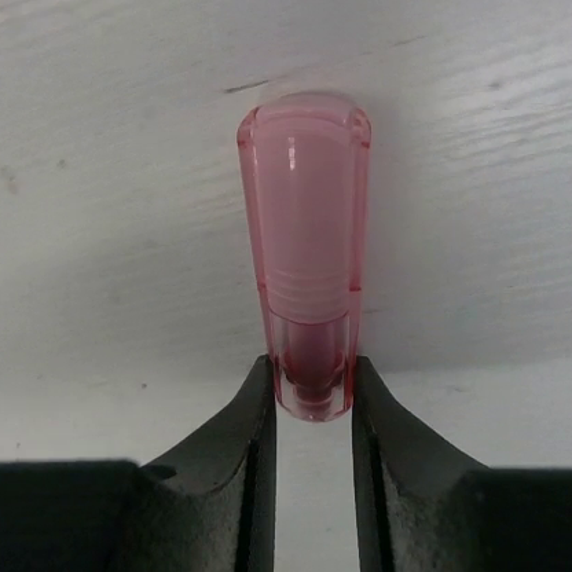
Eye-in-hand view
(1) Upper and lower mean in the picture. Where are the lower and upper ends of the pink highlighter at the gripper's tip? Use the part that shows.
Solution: column 317, row 421 and column 299, row 94
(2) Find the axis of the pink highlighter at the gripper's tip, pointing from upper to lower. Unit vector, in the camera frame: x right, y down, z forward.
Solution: x=0.07, y=0.87, z=0.49
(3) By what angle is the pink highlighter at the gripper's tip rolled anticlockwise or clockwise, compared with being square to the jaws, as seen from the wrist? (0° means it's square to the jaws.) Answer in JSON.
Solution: {"direction": "anticlockwise", "degrees": 2}
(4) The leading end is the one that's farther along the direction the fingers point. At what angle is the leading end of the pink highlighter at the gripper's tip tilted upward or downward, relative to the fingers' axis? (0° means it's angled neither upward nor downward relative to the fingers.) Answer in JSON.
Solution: {"direction": "up", "degrees": 70}
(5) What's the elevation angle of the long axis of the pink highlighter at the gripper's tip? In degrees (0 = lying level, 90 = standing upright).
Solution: 1 deg
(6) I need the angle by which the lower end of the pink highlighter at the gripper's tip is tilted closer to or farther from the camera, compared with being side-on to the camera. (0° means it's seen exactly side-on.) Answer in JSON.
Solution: {"direction": "farther", "degrees": 29}
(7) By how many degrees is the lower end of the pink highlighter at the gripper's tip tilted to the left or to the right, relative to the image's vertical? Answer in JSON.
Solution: {"direction": "right", "degrees": 3}
